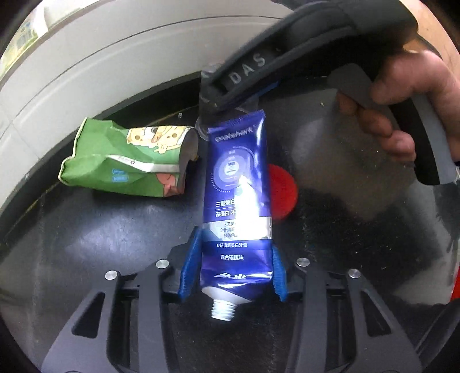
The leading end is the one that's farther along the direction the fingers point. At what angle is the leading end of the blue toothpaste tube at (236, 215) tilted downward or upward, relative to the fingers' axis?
53 deg upward
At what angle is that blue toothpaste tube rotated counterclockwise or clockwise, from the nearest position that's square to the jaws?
1 deg clockwise
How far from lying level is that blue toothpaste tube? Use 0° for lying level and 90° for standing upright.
9 deg
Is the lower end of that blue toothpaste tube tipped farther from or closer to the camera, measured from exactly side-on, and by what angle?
18 deg closer to the camera
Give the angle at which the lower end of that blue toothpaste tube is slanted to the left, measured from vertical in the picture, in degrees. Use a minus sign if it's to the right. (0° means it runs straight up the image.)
1
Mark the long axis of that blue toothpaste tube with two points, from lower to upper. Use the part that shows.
(234, 320) and (237, 109)
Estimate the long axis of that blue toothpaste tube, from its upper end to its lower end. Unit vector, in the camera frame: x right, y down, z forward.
x=-0.02, y=0.93, z=-0.37
